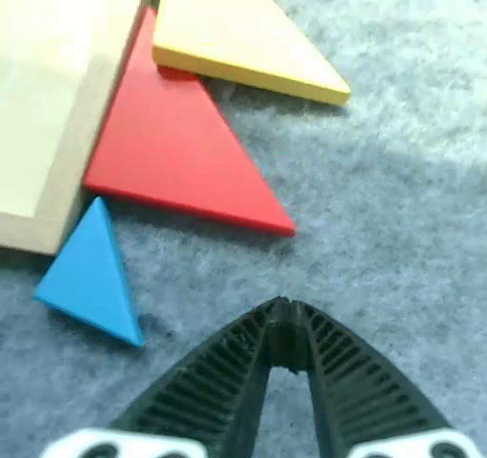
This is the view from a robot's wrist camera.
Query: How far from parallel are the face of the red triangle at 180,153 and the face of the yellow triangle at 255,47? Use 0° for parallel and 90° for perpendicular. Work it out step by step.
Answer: Normal (right, down, forward): [-0.03, -0.23, -0.97]
Other normal: [0.16, -0.43, -0.89]
Result: 16°
